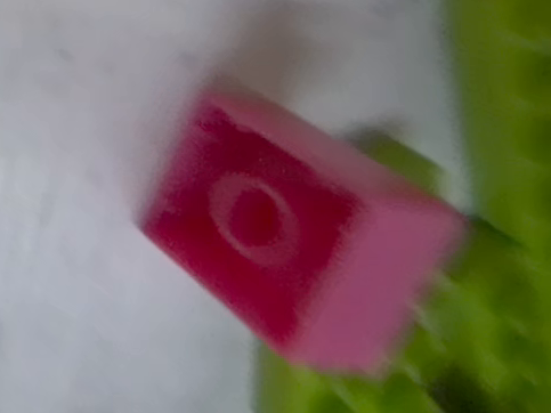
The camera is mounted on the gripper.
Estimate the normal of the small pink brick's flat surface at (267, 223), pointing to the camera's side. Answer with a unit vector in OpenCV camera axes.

x=-0.57, y=-0.03, z=-0.82

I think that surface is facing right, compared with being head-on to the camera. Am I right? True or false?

false

